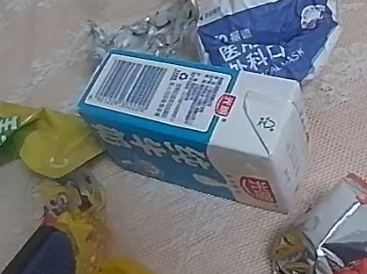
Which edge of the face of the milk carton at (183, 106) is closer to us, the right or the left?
the right edge
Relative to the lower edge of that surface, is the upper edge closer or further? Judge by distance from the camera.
further
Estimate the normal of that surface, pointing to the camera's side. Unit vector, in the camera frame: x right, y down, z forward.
[-0.29, -0.48, -0.83]
